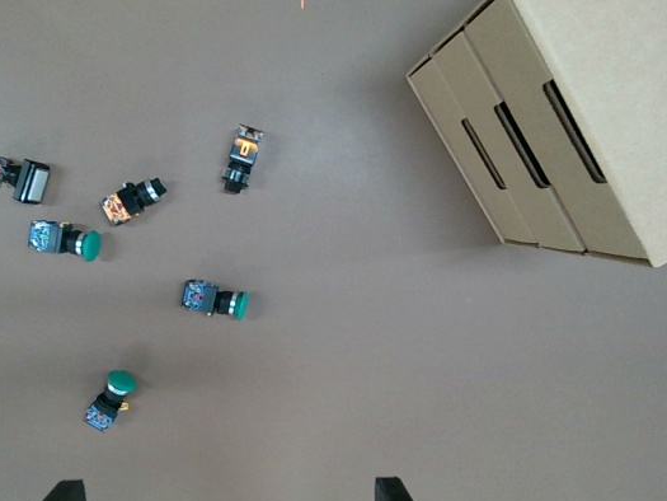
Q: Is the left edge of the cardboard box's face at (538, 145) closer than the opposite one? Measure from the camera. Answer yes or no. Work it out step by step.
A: Normal (right, down, forward): x=-0.83, y=0.55, z=-0.06
Result: no
